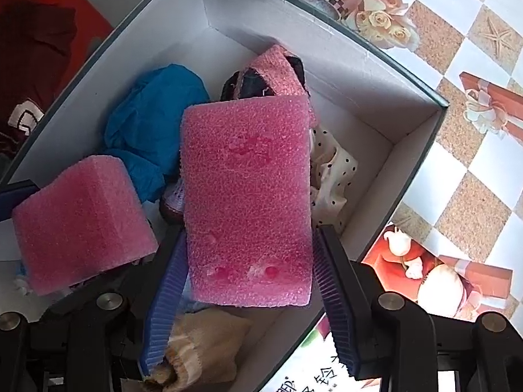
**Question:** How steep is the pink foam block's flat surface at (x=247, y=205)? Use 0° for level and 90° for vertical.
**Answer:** 13°

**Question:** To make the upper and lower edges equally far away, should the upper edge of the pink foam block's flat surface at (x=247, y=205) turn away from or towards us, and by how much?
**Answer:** turn it 5° away from us

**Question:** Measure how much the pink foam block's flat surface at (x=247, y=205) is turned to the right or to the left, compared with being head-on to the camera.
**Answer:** 12° left

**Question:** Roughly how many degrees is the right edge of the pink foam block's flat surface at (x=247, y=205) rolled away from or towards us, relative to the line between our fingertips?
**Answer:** 12° towards

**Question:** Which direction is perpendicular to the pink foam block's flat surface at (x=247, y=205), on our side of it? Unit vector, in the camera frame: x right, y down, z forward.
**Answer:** x=-0.17, y=0.07, z=-0.98

